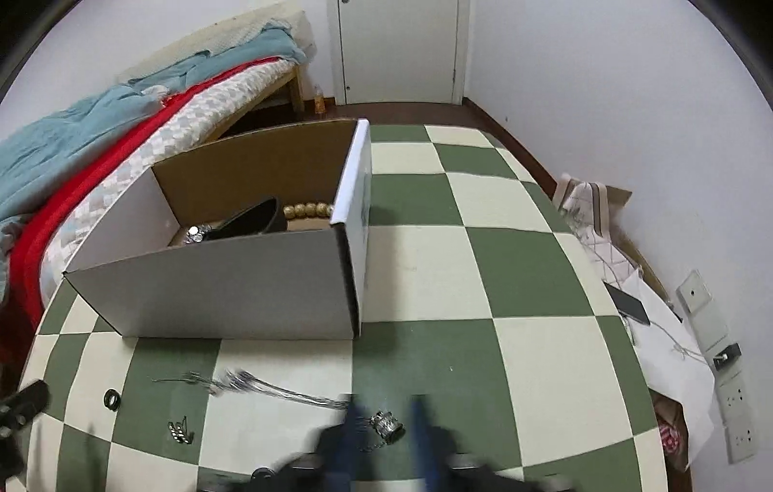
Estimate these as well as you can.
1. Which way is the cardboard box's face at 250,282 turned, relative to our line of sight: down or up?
down
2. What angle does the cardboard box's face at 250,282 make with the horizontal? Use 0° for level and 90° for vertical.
90 deg
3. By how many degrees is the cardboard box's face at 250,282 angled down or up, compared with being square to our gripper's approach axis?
down by 43 deg
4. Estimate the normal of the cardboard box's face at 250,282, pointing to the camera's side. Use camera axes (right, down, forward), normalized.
(0.01, 0.67, -0.74)
